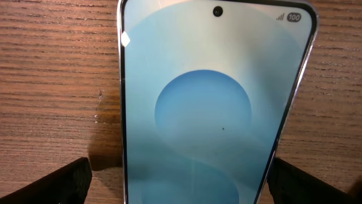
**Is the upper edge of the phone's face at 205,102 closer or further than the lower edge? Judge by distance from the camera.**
closer

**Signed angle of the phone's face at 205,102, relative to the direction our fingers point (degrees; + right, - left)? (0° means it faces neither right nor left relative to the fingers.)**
0

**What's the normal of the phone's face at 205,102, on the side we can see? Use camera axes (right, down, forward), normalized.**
[0.00, 0.36, -0.93]

